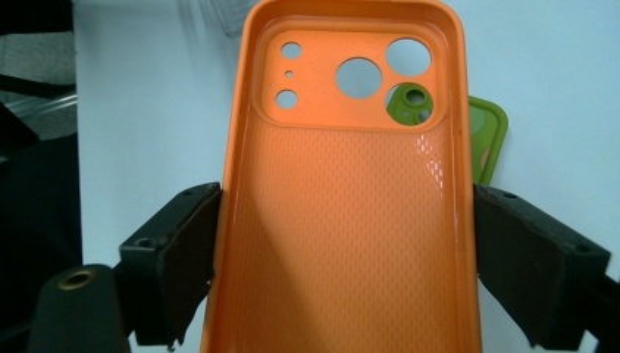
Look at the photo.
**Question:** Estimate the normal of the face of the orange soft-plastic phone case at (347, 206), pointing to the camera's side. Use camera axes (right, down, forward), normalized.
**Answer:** [-0.04, -0.23, -0.97]

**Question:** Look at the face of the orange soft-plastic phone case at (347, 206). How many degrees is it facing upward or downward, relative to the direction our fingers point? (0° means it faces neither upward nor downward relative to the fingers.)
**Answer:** Up by 31 degrees.

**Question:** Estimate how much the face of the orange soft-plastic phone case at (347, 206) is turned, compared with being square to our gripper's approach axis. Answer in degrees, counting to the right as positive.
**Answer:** -3

